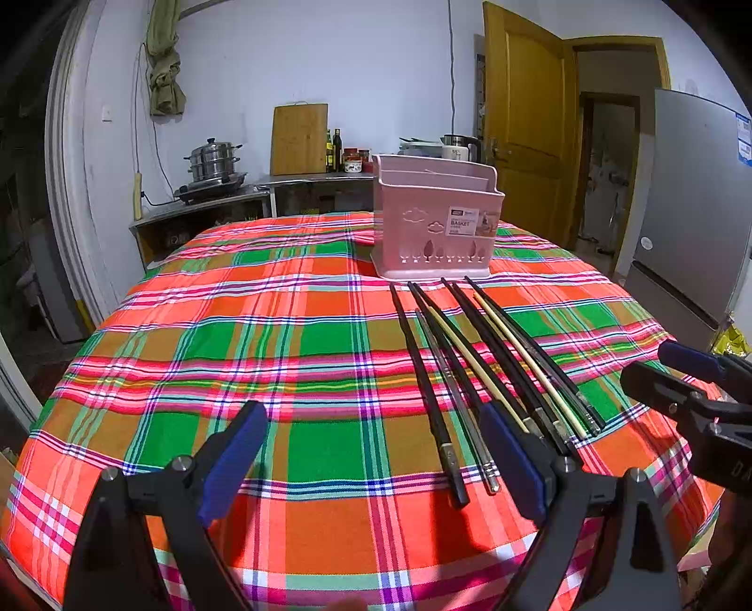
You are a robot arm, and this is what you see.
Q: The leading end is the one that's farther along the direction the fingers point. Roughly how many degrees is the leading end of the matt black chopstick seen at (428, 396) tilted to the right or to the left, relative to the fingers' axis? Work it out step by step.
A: Ends: upper (390, 284); lower (462, 507)
Axis, lower to upper (right, down, forward): [-0.12, -0.52, 0.85]
Fingers: [-0.02, -0.21, 0.98]
Result: left by 6 degrees
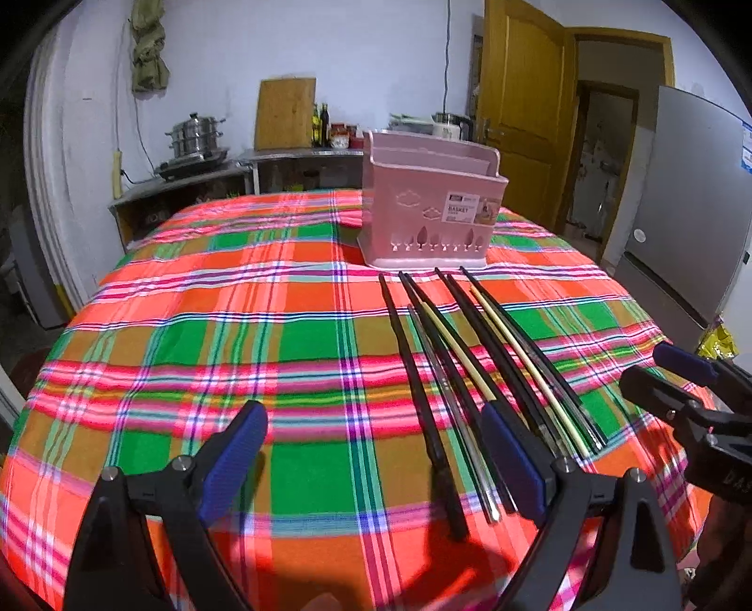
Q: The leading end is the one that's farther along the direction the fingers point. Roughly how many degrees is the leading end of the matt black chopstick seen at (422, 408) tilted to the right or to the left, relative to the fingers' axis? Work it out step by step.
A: Ends: upper (379, 273); lower (461, 540)
Axis, lower to upper (right, down, forward): [-0.16, -0.59, 0.79]
Fingers: [-0.02, -0.21, 0.98]
Result: left by 9 degrees
